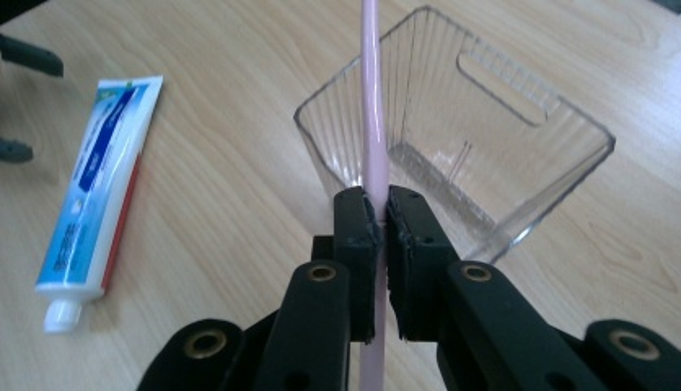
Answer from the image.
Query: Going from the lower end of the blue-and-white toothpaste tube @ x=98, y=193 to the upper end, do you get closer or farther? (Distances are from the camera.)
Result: farther
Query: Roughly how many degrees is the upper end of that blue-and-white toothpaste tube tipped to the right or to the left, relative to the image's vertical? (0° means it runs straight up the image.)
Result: 15 degrees to the right
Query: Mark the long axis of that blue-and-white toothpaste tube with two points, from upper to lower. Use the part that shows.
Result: x=133, y=66 and x=60, y=333
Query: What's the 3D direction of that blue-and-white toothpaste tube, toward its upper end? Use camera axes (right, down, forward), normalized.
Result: (-0.07, -0.88, 0.46)
